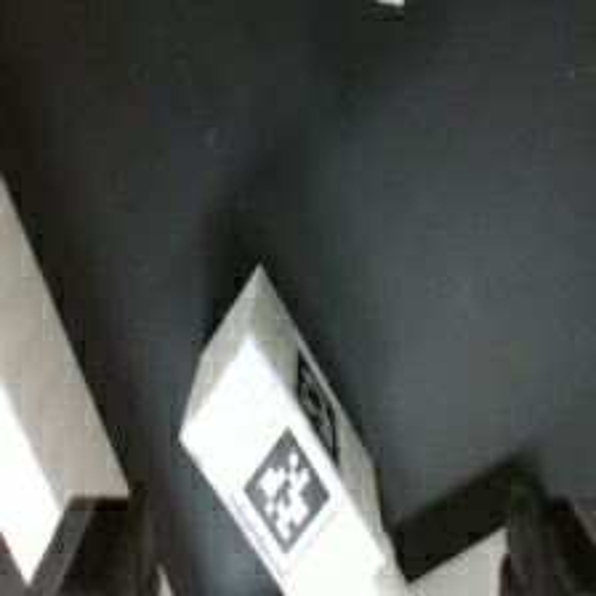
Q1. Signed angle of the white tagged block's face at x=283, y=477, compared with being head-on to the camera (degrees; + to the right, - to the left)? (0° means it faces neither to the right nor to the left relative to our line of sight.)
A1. -3

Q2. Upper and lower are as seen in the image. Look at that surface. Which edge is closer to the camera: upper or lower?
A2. The upper edge

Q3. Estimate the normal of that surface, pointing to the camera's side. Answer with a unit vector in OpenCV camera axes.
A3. [-0.01, 0.39, -0.92]

